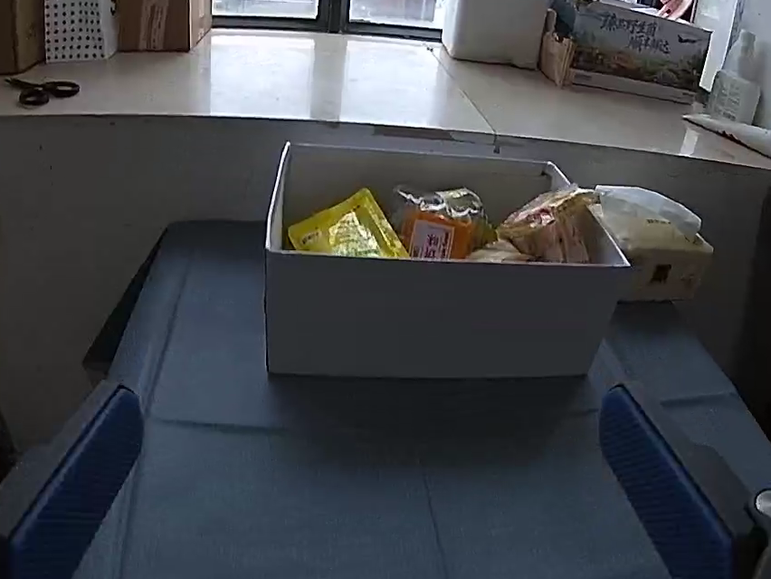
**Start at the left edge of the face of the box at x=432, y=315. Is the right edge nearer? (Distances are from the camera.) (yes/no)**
No.

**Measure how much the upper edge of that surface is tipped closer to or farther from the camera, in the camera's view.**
41 deg closer.

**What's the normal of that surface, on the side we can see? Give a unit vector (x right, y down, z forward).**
(0.08, 0.61, -0.79)

